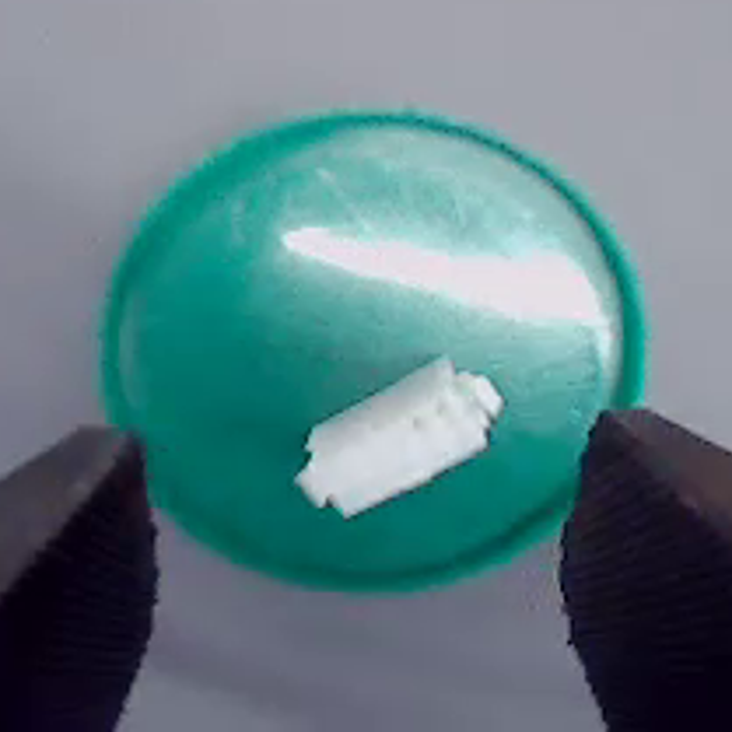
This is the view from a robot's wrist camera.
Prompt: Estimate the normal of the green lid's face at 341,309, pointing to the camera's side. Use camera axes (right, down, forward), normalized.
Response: x=-0.08, y=0.20, z=-0.98

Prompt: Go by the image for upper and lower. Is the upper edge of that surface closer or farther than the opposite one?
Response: closer

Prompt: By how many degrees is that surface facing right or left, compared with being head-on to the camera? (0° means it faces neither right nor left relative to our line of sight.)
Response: left by 6°

